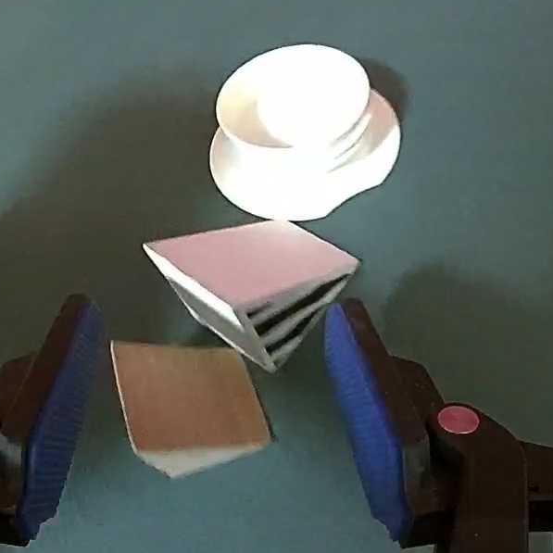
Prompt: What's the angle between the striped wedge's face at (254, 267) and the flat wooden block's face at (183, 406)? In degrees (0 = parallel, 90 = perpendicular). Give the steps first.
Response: Normal (right, down, forward): [0.18, -0.85, -0.50]
Other normal: [0.46, -0.61, -0.65]
Result: 23 deg

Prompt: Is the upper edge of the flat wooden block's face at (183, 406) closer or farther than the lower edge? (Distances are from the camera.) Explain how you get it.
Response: Normal (right, down, forward): [0.46, -0.61, -0.65]
Result: farther

